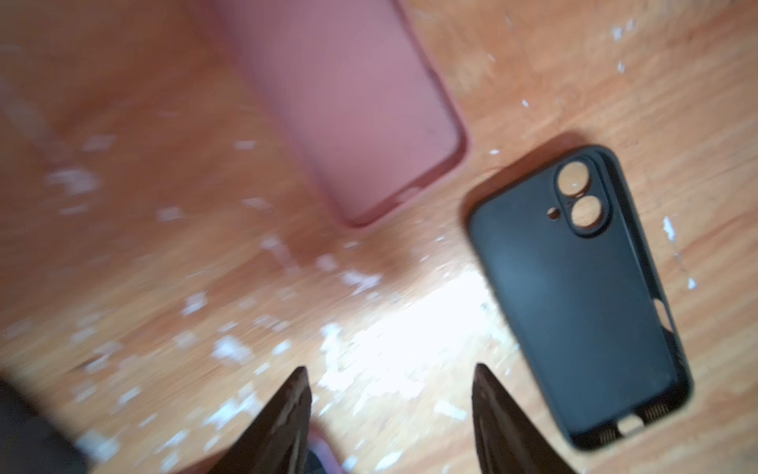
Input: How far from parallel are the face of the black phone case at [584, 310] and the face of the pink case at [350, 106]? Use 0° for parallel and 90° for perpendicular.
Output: 1°
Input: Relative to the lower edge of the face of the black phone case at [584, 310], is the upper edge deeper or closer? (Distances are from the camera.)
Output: closer
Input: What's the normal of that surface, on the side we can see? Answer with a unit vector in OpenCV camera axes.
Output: [0.00, 0.20, -0.98]
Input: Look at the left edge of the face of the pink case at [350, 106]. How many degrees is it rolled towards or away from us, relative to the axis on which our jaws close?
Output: 1° away
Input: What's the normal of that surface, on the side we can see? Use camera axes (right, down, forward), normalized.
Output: [-0.02, 0.20, -0.98]
